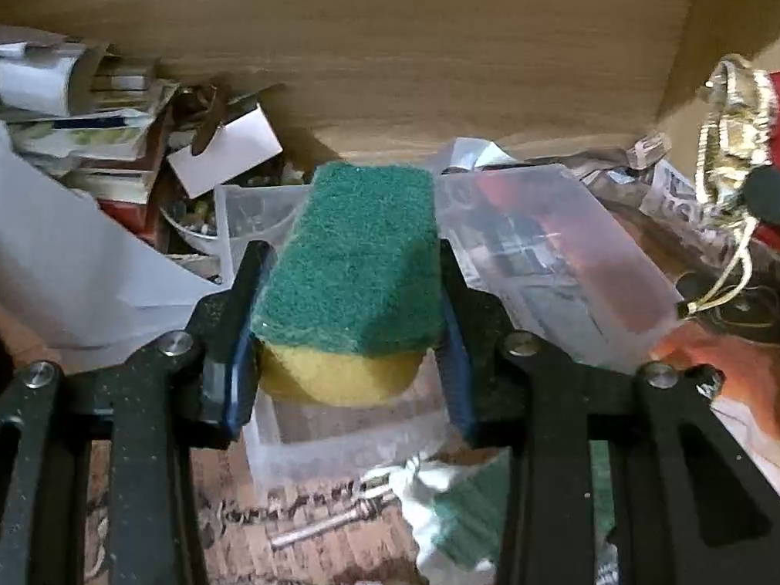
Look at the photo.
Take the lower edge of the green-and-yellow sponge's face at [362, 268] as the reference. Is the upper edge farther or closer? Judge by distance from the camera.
farther
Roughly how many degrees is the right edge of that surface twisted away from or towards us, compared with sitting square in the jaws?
0°
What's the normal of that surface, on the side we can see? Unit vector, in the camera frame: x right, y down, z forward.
x=0.07, y=-0.68, z=-0.73
